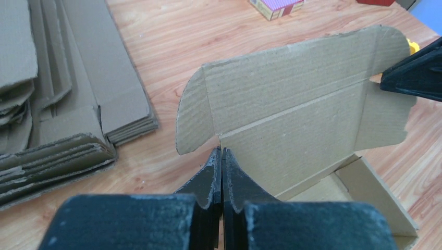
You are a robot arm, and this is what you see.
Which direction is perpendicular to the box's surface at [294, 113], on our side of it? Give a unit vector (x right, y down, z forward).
x=0.46, y=0.37, z=-0.81
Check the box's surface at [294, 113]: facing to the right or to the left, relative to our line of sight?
To the right
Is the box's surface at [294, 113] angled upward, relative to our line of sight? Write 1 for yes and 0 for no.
0
